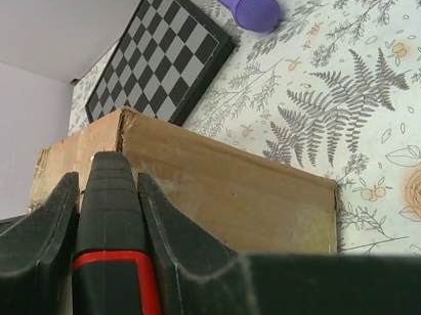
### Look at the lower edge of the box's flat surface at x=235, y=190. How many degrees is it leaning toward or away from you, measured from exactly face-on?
3 degrees toward

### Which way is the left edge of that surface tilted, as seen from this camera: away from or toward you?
toward

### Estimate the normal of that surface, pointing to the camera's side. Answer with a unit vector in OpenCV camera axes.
[0.63, -0.10, -0.77]

